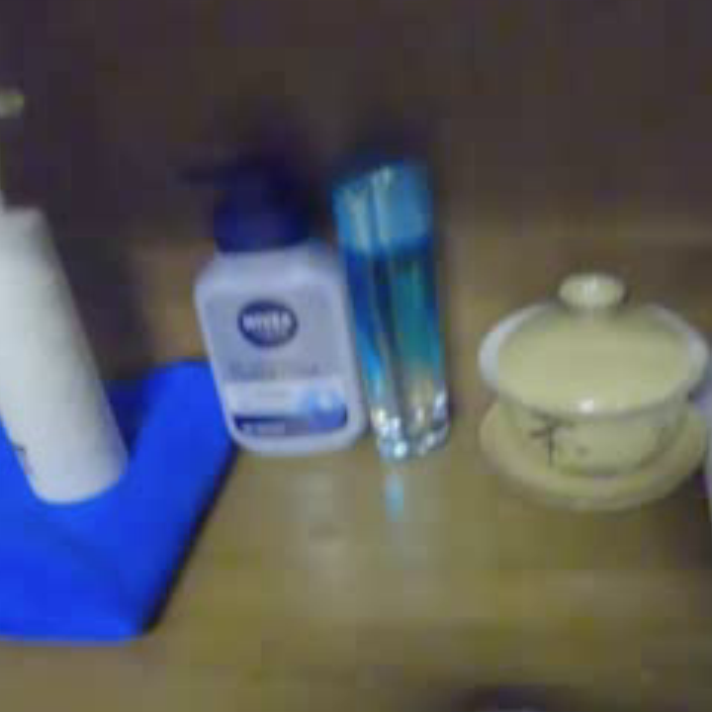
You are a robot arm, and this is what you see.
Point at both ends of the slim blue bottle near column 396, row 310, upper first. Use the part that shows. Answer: column 377, row 162 and column 417, row 457
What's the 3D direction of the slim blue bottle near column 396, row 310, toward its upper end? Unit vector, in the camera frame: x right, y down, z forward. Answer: [-0.13, -0.80, -0.58]
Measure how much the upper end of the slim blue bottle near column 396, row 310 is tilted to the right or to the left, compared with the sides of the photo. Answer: left by 8°
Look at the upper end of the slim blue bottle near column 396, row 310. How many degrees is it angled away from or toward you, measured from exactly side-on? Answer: toward by 34°
